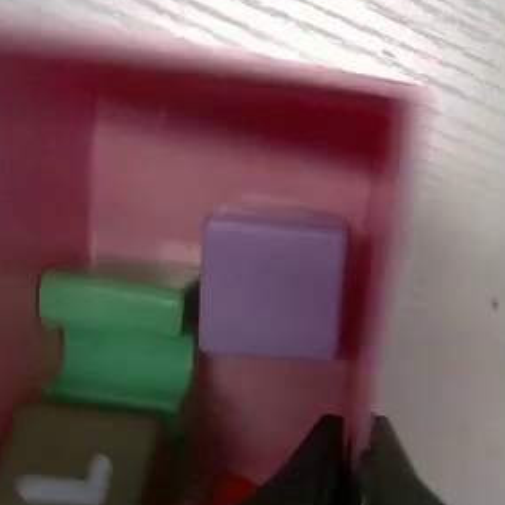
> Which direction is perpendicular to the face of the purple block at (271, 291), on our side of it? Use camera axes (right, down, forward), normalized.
(-0.11, 0.16, -0.98)
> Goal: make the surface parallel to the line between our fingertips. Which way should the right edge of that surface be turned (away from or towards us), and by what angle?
Turn it 4° towards us.
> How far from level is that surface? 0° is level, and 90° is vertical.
1°.
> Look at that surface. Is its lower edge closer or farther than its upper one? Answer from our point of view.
Farther.
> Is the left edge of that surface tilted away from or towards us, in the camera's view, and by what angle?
5° away.
